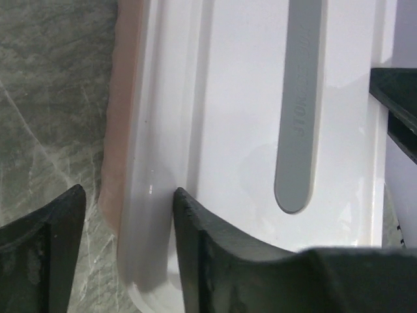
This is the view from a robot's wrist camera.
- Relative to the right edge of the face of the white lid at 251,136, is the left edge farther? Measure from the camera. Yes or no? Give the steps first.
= Normal (right, down, forward): (0.58, 0.01, -0.81)
Result: no
